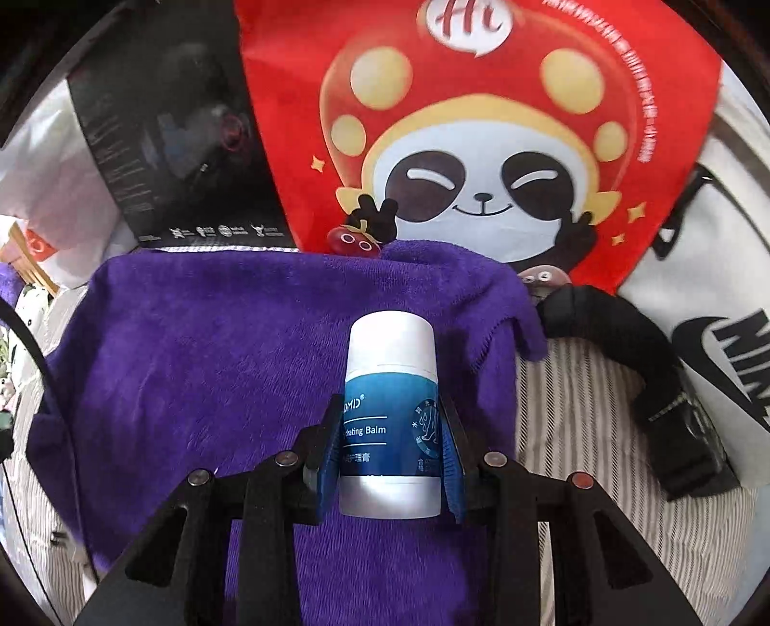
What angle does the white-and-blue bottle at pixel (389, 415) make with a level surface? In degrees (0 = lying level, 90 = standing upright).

3 degrees

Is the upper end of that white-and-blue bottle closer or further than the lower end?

Further

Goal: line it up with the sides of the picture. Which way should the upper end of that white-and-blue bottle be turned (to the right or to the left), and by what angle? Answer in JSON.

{"turn": "left", "degrees": 1}

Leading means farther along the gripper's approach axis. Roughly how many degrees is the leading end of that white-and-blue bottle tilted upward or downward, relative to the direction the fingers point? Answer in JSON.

{"direction": "up", "degrees": 46}

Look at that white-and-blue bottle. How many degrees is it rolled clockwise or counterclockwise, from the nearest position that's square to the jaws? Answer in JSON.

{"direction": "CW", "degrees": 1}

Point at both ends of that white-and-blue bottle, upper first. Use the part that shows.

(391, 310) and (387, 518)

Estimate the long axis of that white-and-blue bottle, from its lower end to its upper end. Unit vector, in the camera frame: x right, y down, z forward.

(0.03, -0.85, 0.52)

